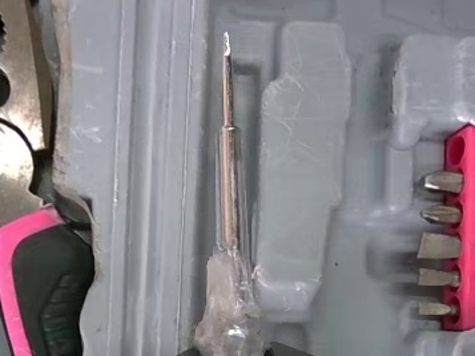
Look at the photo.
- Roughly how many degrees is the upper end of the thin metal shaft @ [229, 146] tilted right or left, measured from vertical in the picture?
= left by 1°
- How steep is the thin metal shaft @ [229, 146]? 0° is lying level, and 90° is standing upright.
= 6°
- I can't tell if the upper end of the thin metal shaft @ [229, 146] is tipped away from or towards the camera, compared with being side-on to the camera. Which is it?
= away
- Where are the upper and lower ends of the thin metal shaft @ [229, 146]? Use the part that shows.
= [226, 33] and [232, 247]
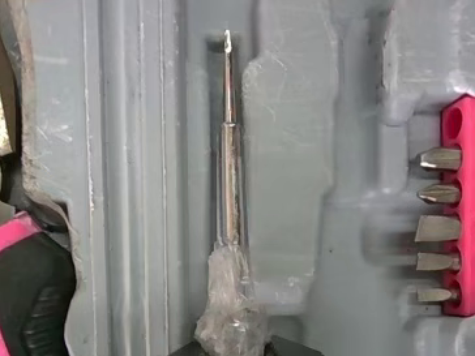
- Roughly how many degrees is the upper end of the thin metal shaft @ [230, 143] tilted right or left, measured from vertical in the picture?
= 0°
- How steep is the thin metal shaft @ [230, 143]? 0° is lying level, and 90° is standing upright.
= 3°
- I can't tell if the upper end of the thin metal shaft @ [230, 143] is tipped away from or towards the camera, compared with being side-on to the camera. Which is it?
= away
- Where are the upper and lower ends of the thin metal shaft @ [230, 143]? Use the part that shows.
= [230, 30] and [230, 244]
